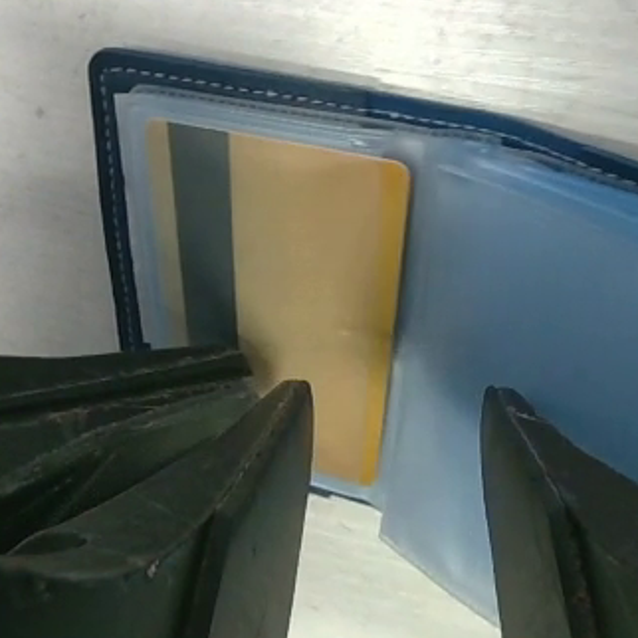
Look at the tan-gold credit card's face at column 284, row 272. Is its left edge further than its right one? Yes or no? yes
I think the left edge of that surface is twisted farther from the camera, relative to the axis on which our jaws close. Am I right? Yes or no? yes
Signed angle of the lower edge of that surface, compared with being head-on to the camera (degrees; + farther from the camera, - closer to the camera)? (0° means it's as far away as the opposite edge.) 30
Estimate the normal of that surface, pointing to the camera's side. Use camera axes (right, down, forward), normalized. x=-0.35, y=0.50, z=-0.79
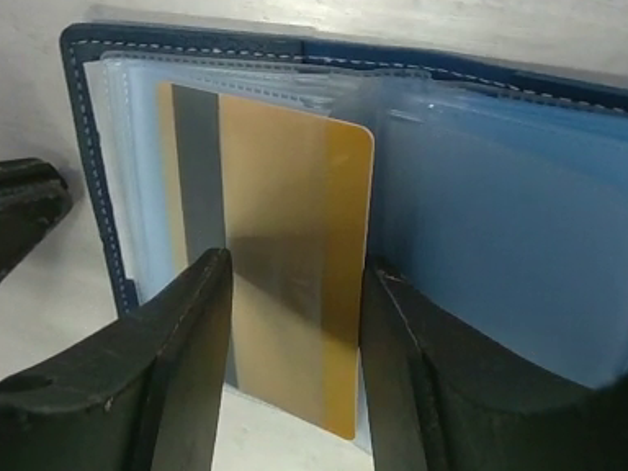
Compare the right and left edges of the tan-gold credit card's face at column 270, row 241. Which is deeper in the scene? the left edge
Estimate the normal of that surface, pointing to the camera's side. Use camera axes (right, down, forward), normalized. x=-0.48, y=0.48, z=-0.73
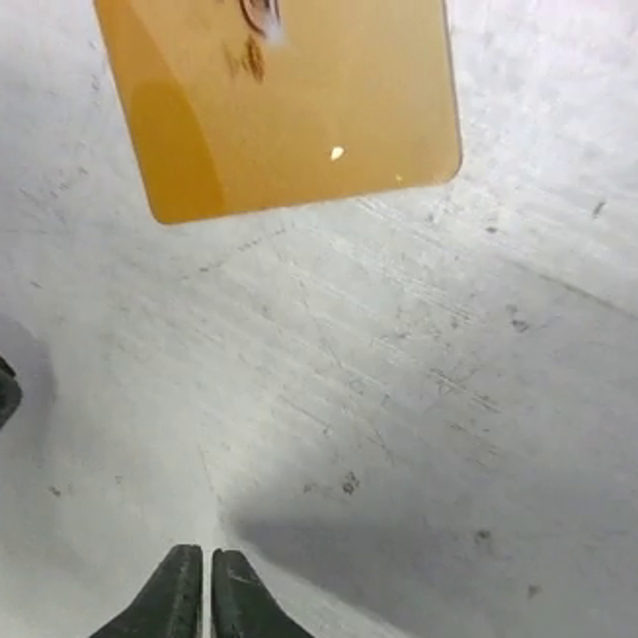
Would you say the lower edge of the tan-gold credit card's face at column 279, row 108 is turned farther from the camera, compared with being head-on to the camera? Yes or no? yes
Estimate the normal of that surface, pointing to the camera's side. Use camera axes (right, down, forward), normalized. x=-0.49, y=0.34, z=-0.80
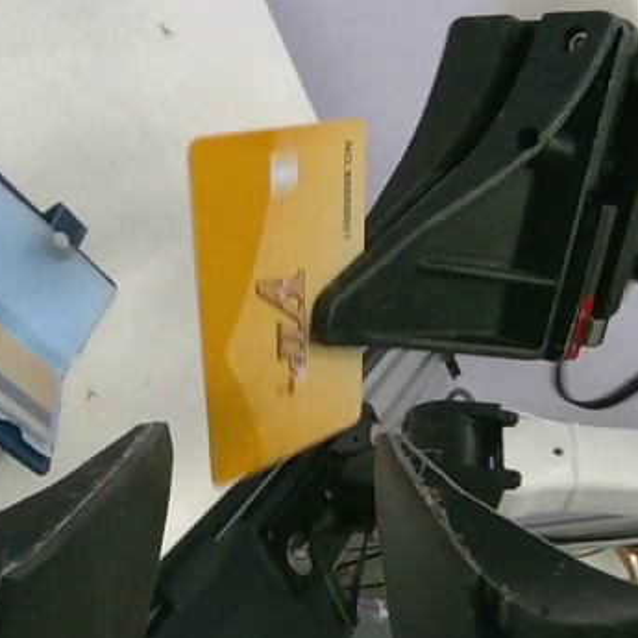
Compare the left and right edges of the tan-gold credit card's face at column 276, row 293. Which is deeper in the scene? the right edge
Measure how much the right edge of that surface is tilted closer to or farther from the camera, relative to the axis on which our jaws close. 41 degrees farther from the camera
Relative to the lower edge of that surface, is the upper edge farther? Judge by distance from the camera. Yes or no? no
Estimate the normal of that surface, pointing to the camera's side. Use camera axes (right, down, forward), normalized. x=0.67, y=0.22, z=-0.71
